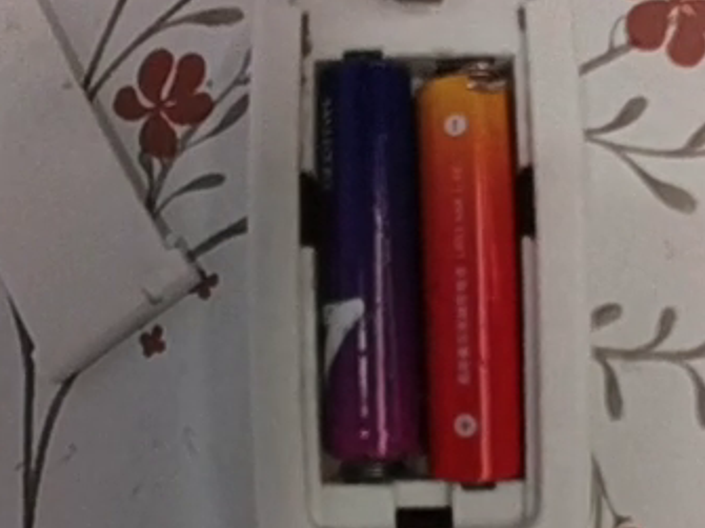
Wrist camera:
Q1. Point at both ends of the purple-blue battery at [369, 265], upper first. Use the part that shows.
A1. [366, 57] and [376, 474]

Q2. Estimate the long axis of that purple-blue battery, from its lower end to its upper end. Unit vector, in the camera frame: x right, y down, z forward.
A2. [-0.03, -0.99, 0.14]

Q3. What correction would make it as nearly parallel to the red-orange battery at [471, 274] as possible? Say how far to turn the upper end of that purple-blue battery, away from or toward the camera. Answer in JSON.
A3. {"turn": "none", "degrees": 0}

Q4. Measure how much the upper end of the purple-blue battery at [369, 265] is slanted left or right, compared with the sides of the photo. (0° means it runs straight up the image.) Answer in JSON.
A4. {"direction": "left", "degrees": 1}

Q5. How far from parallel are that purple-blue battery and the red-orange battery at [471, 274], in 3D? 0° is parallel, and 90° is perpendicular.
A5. 0°

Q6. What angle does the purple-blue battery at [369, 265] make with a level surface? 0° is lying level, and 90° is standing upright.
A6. 1°

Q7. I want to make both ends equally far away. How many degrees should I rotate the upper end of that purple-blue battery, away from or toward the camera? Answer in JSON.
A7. {"turn": "toward", "degrees": 9}

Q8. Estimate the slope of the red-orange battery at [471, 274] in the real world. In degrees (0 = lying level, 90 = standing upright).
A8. 1°

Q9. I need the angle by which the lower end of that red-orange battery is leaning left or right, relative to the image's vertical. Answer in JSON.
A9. {"direction": "right", "degrees": 2}

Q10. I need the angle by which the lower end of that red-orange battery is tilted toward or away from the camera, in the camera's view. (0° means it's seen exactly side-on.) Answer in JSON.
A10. {"direction": "toward", "degrees": 7}

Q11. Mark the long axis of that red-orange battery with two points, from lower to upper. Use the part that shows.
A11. [478, 484] and [461, 64]

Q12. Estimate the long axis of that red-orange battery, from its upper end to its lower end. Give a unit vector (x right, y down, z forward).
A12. [0.03, 0.99, -0.14]

